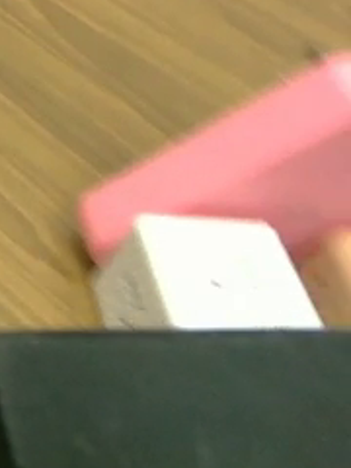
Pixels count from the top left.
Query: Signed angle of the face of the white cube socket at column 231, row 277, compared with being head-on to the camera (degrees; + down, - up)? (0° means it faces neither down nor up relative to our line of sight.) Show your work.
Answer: Normal (right, down, forward): [0.34, -0.57, -0.75]
Result: -35
